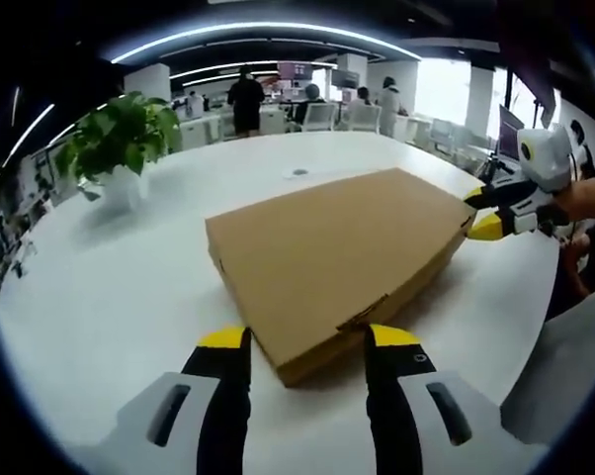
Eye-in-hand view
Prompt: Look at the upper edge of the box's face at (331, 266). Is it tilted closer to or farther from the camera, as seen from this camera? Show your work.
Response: Normal (right, down, forward): [0.00, -0.77, -0.64]
Result: Farther.

